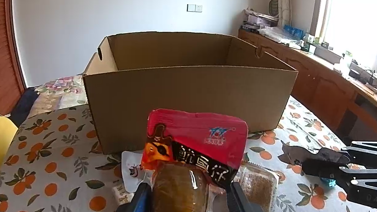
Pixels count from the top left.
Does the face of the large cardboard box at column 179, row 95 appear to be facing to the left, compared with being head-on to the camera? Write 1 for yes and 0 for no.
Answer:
0
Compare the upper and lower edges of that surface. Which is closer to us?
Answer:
Upper.
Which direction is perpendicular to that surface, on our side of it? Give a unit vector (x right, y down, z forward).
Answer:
[0.29, 0.56, -0.78]
